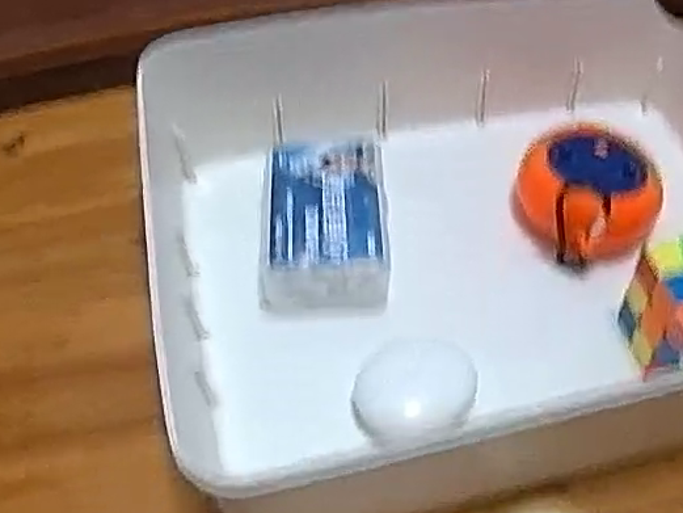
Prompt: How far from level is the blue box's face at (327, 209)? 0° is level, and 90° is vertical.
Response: 1 deg.

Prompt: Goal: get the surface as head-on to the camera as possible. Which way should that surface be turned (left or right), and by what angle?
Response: Turn it right by 2 deg.

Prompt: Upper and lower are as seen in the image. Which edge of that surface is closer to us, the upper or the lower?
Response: The lower edge.

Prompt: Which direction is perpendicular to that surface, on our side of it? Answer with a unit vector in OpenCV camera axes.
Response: (-0.02, -0.63, -0.78)

